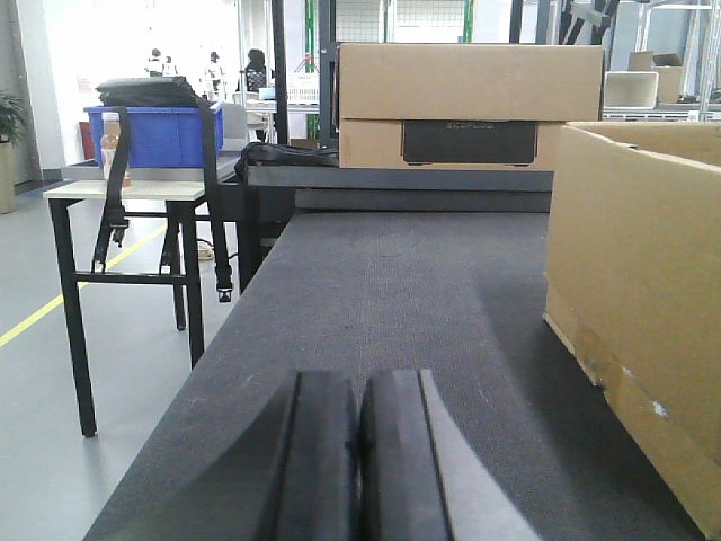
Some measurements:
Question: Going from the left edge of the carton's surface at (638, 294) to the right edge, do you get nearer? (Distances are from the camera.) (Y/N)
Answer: Y

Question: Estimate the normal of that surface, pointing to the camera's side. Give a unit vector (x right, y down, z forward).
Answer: [-1.00, 0.04, 0.04]

